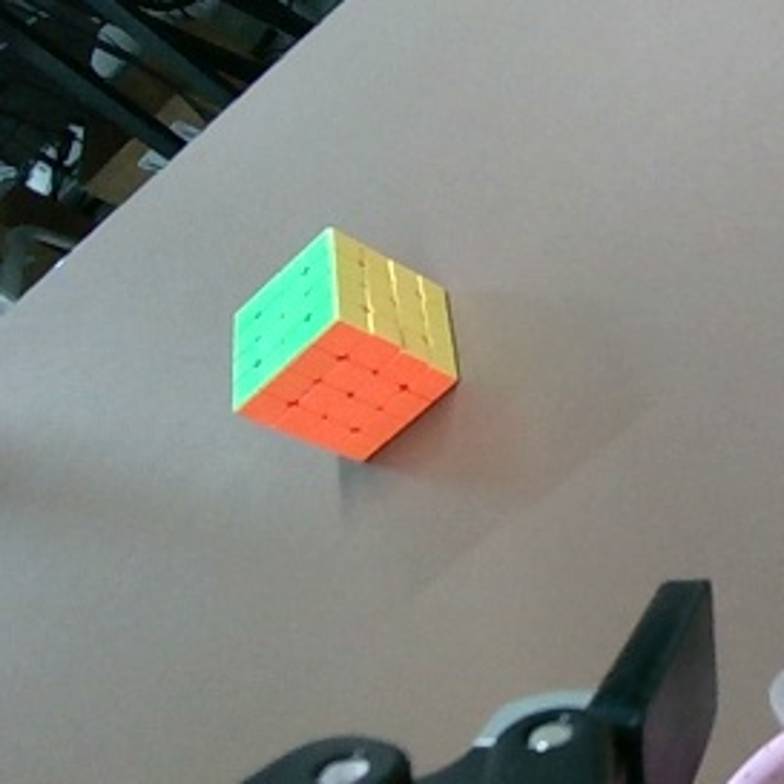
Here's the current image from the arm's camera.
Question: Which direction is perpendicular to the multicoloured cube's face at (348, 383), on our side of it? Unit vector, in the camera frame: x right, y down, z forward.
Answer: (0.10, 0.69, -0.71)

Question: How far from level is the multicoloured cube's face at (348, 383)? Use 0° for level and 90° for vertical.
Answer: 90°

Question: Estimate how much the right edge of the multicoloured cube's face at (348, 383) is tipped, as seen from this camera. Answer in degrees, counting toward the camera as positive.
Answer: -6

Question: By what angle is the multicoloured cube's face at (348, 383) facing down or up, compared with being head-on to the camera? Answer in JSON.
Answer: {"direction": "down", "degrees": 44}

